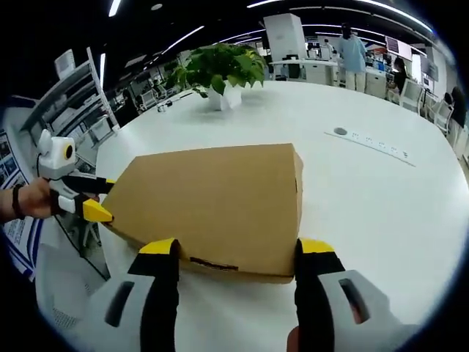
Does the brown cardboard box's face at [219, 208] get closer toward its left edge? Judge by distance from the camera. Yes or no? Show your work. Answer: Normal (right, down, forward): (-0.24, -0.69, -0.68)
Result: No.
